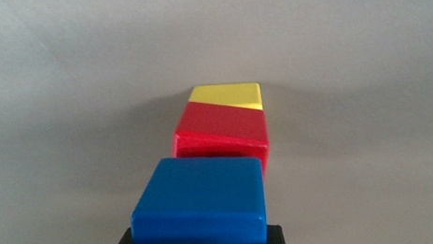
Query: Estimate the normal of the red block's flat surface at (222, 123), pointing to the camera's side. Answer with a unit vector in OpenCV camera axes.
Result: x=0.08, y=-0.91, z=-0.40
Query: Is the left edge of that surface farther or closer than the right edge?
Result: Closer.
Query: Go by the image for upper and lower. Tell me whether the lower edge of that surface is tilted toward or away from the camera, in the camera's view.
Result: Toward.
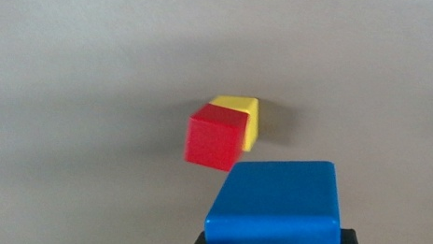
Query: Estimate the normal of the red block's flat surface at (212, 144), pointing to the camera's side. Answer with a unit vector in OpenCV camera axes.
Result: x=-0.35, y=0.30, z=-0.89
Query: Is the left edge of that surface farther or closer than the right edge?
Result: Farther.
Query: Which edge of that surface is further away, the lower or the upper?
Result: Lower.
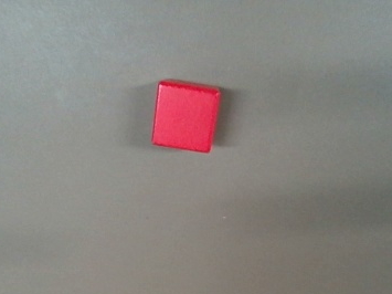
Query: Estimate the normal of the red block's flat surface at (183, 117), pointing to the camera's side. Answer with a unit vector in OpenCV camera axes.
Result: x=-0.04, y=0.13, z=-0.99
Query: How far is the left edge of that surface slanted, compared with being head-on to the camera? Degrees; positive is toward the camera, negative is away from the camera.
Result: -4
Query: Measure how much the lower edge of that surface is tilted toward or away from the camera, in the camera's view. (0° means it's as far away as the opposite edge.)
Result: Away by 4 degrees.
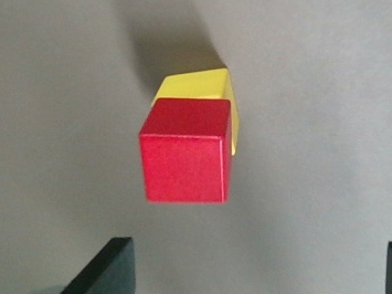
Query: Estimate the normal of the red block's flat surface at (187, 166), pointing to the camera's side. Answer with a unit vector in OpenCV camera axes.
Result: x=-0.13, y=0.58, z=-0.81
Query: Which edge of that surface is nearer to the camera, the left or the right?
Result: Right.
